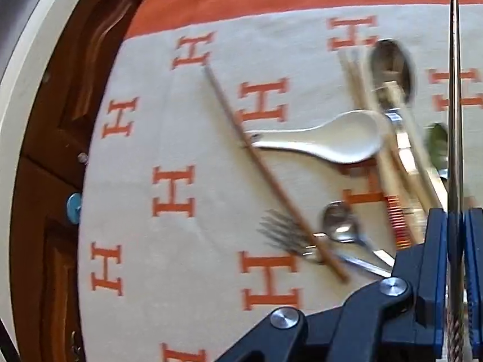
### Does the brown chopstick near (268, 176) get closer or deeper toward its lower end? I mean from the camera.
closer

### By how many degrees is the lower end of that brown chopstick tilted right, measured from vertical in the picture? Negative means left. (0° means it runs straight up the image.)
34

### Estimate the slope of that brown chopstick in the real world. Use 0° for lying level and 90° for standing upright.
2°

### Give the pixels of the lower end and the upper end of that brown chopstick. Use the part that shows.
(348, 280) and (203, 63)

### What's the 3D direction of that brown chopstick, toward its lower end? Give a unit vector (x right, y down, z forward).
[0.47, 0.73, -0.50]

